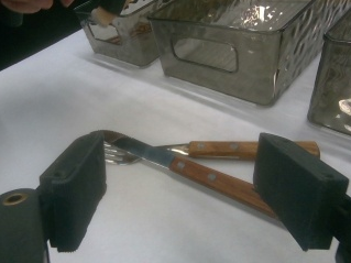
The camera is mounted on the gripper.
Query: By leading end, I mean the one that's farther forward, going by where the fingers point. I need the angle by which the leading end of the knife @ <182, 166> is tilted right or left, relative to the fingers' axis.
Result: 51 deg left
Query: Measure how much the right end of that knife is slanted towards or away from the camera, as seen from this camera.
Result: 31 deg towards
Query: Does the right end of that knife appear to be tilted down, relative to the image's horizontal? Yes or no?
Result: Yes
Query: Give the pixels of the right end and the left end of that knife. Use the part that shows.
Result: <279, 207> and <97, 129>
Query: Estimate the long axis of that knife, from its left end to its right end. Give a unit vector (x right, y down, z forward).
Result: (0.81, 0.27, -0.51)
